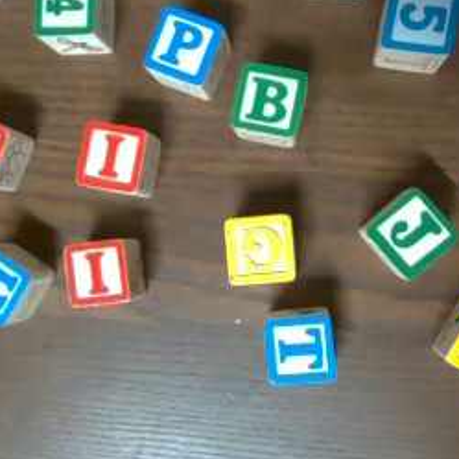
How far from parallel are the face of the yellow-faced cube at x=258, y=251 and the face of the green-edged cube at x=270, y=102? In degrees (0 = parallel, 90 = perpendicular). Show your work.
Normal (right, down, forward): (-0.12, 0.00, -0.99)
Other normal: (-0.14, 0.00, -0.99)
Result: 1°.
